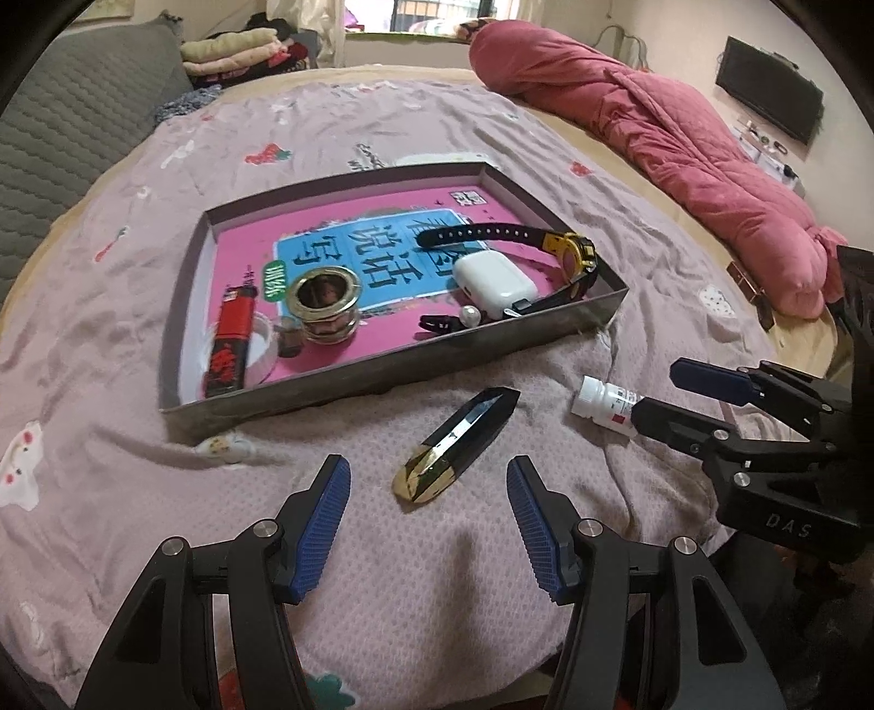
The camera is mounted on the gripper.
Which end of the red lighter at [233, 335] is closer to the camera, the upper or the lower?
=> lower
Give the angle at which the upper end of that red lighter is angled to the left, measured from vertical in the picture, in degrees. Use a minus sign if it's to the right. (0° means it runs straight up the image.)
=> -9
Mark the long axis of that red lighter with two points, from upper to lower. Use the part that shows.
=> [246, 271] and [225, 401]
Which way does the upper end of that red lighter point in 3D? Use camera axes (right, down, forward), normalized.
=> (-0.25, -0.79, 0.56)
